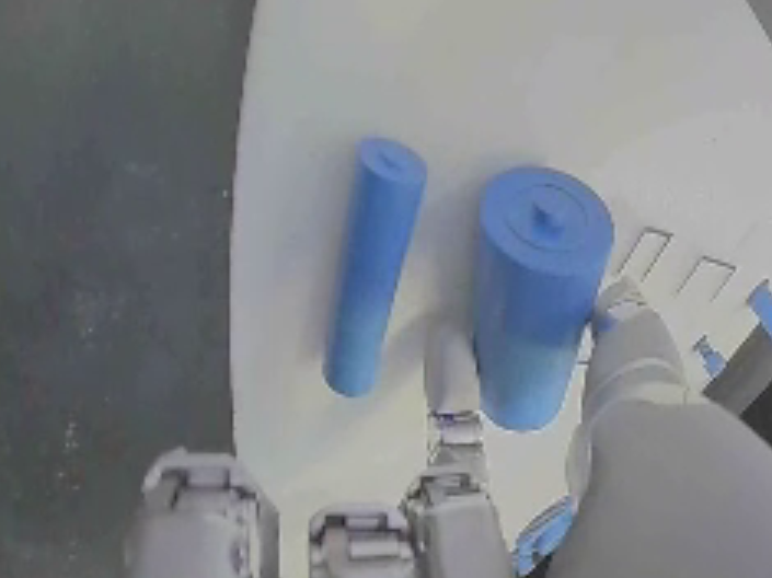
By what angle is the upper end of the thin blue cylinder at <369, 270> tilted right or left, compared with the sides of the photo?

Right by 12 deg.

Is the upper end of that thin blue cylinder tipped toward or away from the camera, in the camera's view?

Toward.

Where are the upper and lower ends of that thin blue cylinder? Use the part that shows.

<399, 143> and <346, 396>

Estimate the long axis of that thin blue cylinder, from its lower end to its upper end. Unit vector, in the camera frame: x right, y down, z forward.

x=0.23, y=-0.80, z=-0.55

